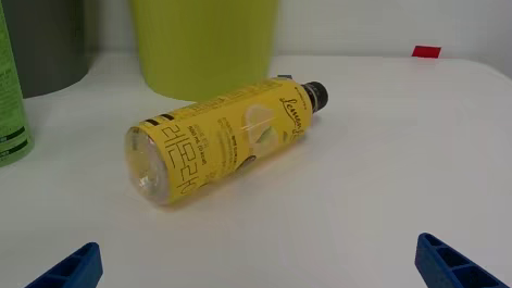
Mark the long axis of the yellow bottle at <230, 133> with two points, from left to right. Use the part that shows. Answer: <130, 176> and <326, 92>
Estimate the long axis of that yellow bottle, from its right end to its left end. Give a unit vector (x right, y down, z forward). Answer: (-0.71, 0.34, -0.62)
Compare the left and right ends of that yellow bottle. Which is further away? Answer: Right.
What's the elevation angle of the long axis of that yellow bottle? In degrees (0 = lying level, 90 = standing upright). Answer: 0 deg.
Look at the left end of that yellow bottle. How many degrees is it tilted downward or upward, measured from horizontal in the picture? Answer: 23 deg down.
